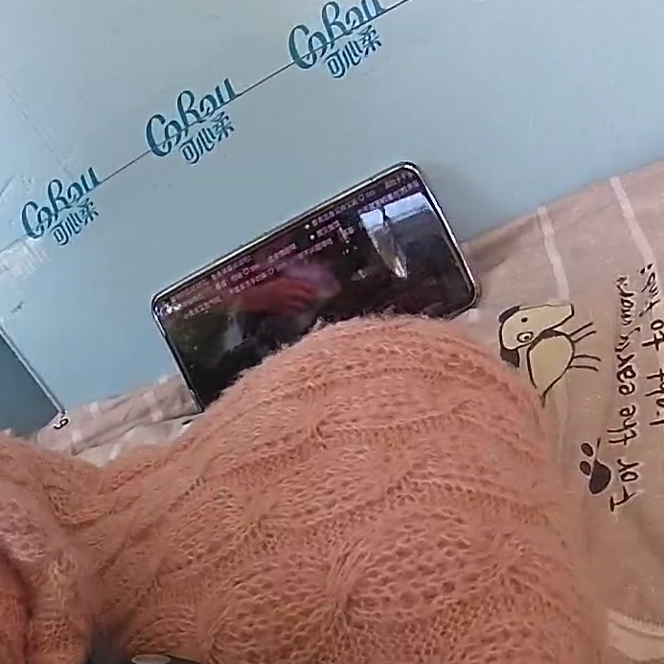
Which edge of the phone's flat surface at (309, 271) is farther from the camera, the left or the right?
Left.

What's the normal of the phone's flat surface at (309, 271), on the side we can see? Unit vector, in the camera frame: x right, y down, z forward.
(-0.19, 0.04, -0.98)

